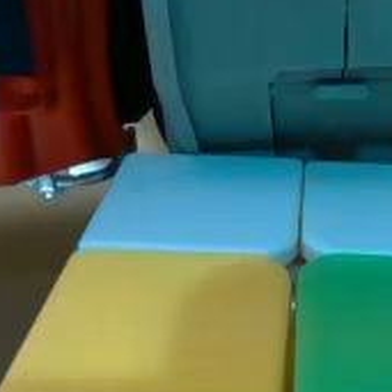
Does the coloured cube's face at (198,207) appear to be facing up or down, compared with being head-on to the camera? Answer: Up
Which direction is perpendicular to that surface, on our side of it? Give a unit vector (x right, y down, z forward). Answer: (-0.07, -0.84, -0.53)
